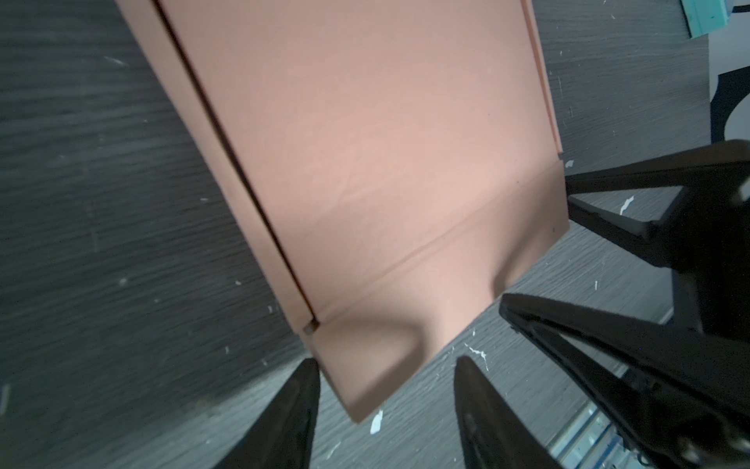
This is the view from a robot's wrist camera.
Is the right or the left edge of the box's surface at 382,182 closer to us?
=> The left edge
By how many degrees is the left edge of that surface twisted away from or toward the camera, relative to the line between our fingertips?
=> 28° toward the camera
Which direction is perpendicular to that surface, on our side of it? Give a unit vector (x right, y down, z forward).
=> (0.44, 0.09, -0.89)
